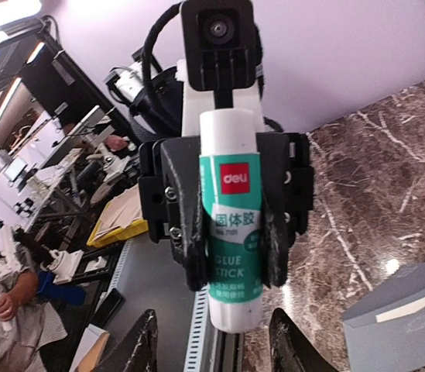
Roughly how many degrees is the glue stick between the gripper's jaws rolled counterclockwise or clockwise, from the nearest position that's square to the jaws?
2° counterclockwise
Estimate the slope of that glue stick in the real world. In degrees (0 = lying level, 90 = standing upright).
42°
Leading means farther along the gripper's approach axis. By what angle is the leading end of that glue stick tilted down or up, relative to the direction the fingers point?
64° up
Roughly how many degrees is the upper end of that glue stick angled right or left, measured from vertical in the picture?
2° left
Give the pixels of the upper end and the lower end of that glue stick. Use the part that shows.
(x=227, y=108) and (x=235, y=333)
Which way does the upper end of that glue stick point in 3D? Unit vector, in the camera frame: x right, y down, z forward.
(-0.04, -1.00, 0.01)
